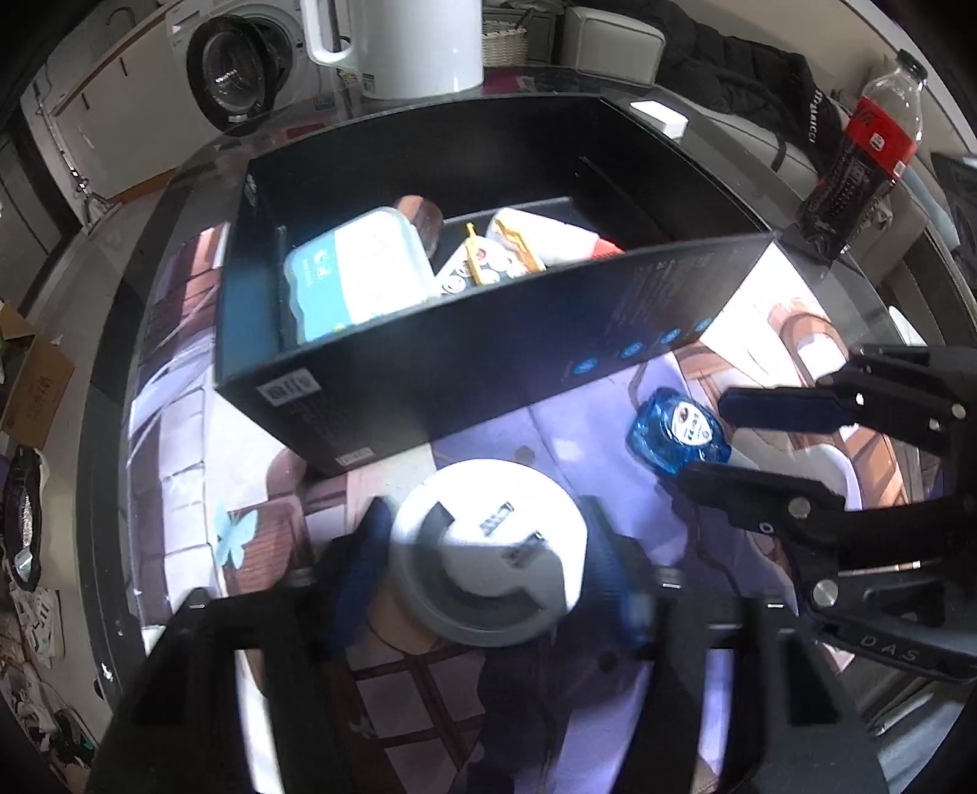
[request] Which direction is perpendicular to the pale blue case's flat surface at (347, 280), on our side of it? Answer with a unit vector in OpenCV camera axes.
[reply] [-0.05, -0.13, -0.99]
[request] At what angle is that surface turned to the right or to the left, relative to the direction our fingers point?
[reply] 4 deg to the left
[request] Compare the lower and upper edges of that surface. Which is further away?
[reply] the upper edge
